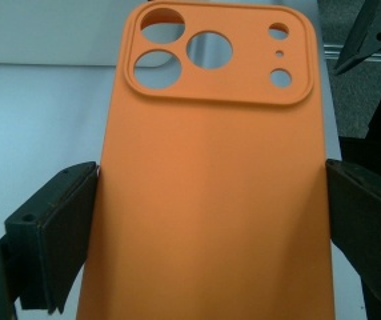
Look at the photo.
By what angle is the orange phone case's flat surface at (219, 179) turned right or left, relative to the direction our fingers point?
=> 1° left
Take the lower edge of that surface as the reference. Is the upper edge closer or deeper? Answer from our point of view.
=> deeper
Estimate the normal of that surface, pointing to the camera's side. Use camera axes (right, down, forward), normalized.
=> x=0.02, y=-0.28, z=-0.96
